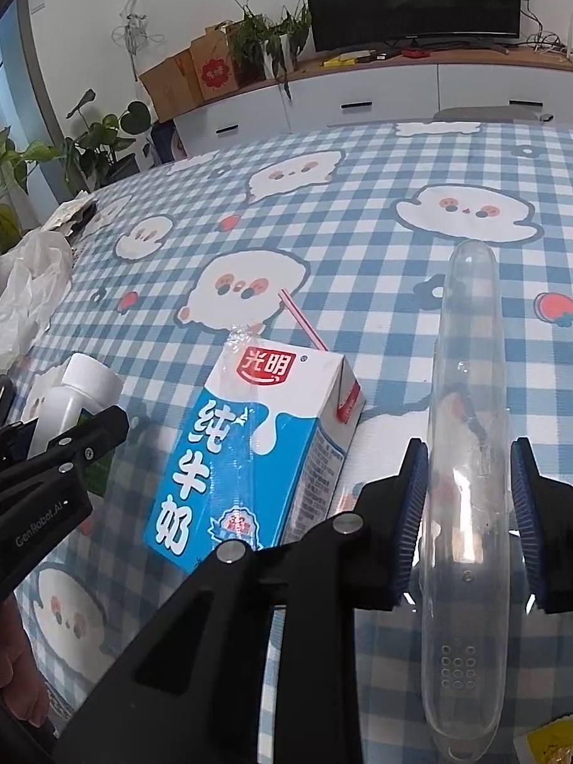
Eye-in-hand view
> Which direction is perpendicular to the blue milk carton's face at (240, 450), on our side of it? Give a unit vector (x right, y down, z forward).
x=-0.37, y=-0.51, z=-0.77
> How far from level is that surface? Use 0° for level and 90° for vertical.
1°.
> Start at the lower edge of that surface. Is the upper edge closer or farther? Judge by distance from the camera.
Farther.
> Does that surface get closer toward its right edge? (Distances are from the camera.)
Yep.
